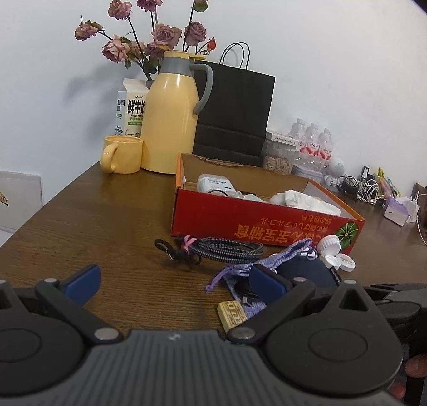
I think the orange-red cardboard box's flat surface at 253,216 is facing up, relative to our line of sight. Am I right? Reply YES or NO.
NO
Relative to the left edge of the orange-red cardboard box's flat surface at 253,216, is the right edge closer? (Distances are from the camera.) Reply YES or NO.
NO
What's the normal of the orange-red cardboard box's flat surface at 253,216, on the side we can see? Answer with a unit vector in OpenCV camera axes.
(0.11, 0.43, -0.89)
